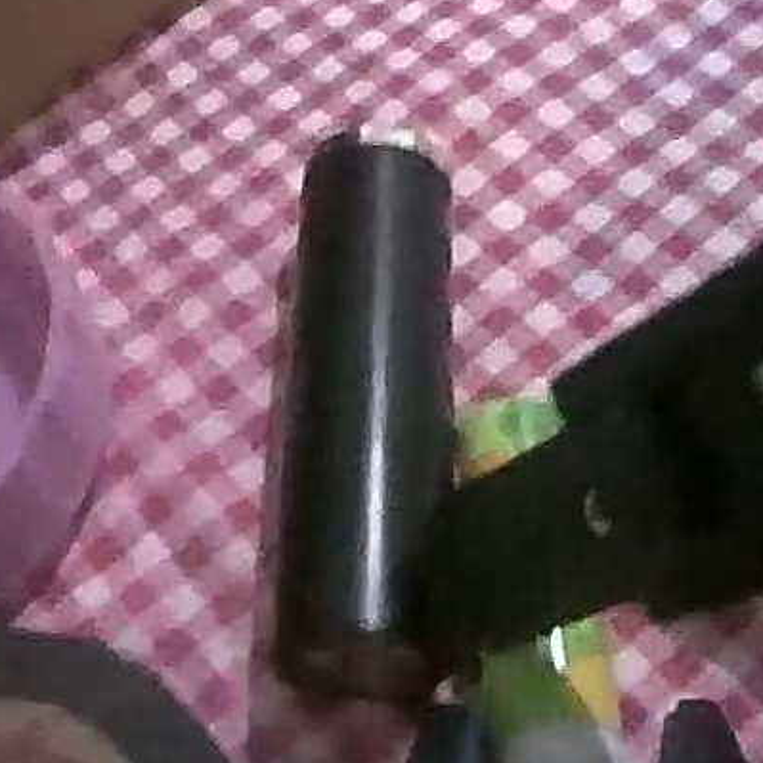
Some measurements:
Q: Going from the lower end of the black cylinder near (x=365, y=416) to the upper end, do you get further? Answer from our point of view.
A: Yes.
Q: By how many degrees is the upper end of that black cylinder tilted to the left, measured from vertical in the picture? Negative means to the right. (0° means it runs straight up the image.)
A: -5
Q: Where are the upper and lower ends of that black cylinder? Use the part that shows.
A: (x=393, y=132) and (x=343, y=700)
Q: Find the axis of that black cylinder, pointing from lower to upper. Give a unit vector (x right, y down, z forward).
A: (0.07, -0.84, 0.53)
